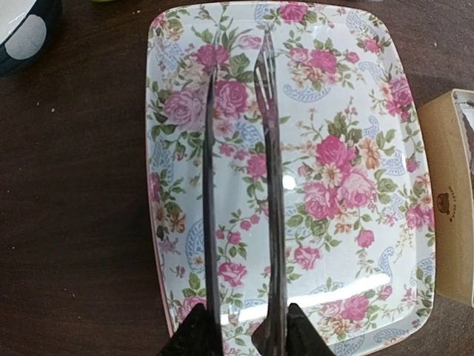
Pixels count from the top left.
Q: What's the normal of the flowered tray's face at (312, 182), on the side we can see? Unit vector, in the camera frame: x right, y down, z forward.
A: [0.05, -0.11, -0.99]
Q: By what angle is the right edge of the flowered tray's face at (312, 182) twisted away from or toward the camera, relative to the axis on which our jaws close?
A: 5 degrees away
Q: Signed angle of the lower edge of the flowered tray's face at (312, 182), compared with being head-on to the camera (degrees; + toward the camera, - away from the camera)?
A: 6
